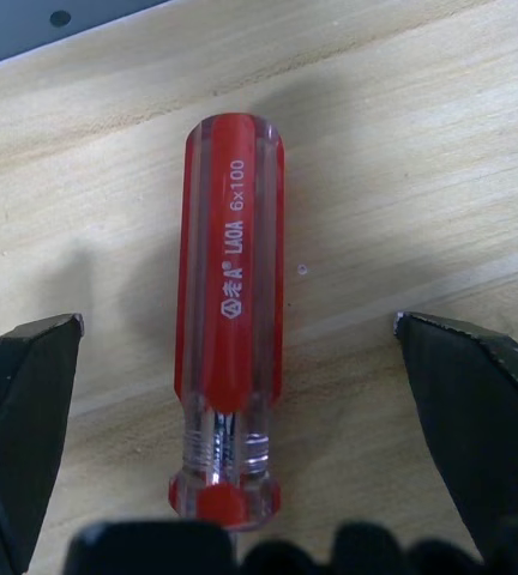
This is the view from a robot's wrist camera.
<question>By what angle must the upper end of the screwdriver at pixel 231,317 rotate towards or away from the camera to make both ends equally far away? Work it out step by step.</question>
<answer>Ends: upper 235,114; lower 226,531
Axis, lower to upper (right, down, forward): [0.01, -0.99, 0.16]
Result: Turn it towards the camera by 6°</answer>
